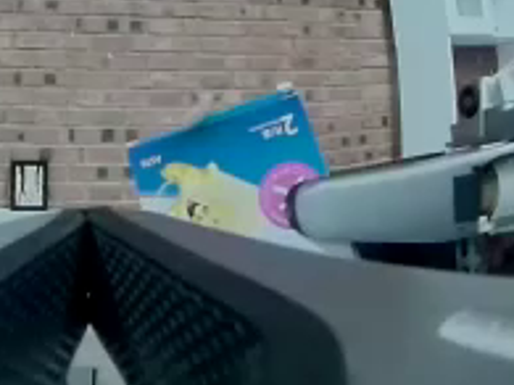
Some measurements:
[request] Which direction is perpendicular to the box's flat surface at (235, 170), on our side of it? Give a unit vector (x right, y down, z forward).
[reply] (0.09, 0.17, -0.98)
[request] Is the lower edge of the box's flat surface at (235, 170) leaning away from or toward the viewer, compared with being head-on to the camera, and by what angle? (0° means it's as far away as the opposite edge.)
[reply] away by 7°
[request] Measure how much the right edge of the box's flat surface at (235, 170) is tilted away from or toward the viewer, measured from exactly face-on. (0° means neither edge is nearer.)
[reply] away by 2°
